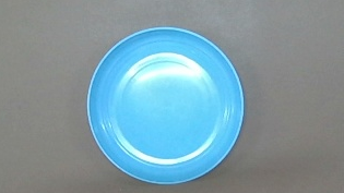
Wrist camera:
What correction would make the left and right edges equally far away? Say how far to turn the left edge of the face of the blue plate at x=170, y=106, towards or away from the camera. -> turn it 2° towards the camera
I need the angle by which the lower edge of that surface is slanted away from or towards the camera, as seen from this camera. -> 2° away
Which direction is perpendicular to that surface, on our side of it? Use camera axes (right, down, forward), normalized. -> x=-0.04, y=0.02, z=-1.00
